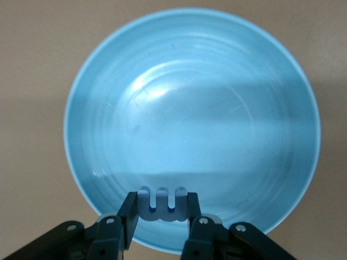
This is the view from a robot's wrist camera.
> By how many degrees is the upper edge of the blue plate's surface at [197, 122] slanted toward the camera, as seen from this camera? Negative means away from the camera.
9
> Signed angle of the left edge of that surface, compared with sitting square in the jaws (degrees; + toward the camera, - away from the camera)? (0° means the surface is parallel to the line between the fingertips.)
-6
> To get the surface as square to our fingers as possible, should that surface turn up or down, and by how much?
Turn it 7° up.
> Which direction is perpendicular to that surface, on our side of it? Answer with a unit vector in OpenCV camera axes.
[-0.11, 0.20, -0.97]
